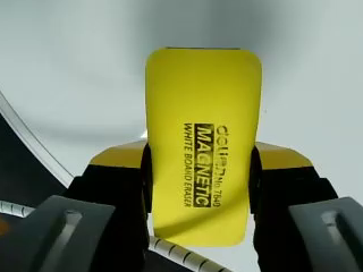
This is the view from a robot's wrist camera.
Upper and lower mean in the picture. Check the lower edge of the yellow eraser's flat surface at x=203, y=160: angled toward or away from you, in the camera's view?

Away.

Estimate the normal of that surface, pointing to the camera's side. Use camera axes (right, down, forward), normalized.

[-0.07, 0.35, -0.93]

